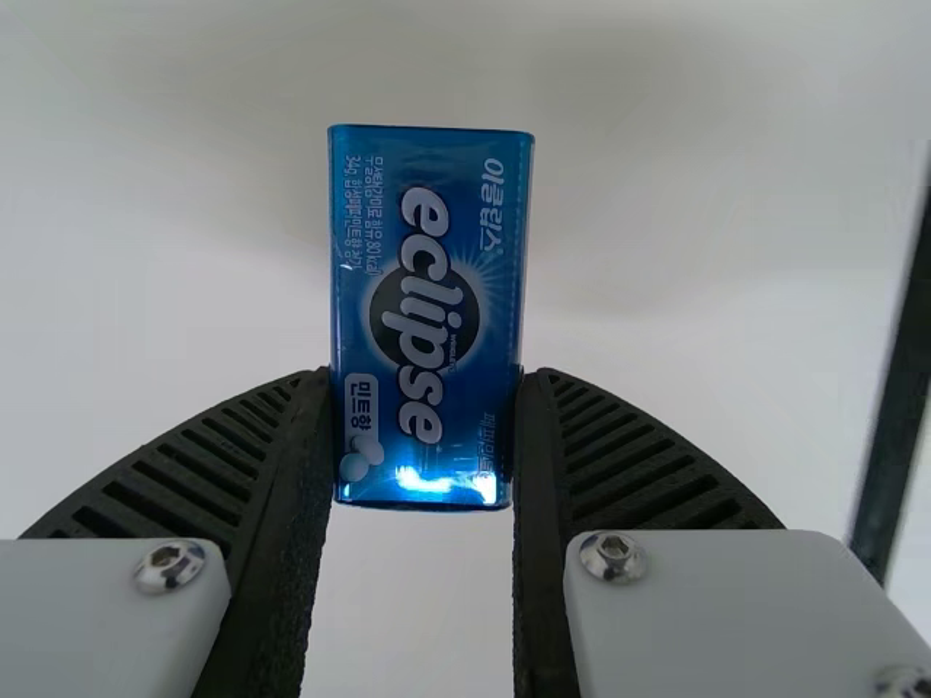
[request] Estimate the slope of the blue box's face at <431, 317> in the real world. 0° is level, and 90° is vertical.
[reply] 2°
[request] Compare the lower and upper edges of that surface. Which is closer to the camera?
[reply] Upper
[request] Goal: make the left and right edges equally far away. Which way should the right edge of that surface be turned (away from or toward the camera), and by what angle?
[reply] Turn it away from the camera by 3°
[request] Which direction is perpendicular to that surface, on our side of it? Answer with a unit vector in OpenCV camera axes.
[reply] x=0.00, y=0.21, z=-0.98
